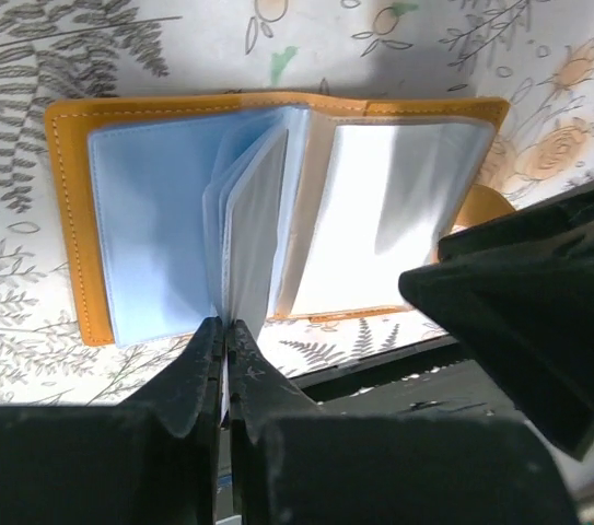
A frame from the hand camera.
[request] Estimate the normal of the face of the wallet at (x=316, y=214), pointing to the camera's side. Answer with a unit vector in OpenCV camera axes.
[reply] [0.32, 0.60, -0.73]
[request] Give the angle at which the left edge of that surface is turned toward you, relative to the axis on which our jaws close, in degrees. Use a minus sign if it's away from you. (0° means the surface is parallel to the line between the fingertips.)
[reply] 13
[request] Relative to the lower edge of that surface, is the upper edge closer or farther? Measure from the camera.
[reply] closer
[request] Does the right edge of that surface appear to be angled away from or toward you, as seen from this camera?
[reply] away from me
